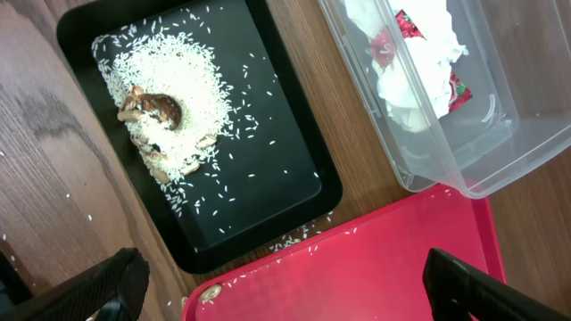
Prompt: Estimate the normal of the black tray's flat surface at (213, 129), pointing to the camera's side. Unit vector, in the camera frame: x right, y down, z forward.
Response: (0.20, 0.08, -0.98)

